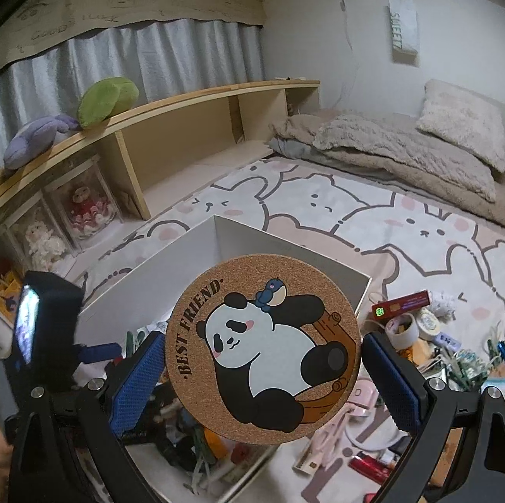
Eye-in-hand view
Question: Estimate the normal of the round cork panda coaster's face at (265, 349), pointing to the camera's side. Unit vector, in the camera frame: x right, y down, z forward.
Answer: (0.00, -0.37, -0.93)

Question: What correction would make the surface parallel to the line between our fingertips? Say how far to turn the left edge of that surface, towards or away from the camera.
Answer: turn it away from the camera by 3 deg

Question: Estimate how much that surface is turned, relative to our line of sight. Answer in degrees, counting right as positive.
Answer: 3

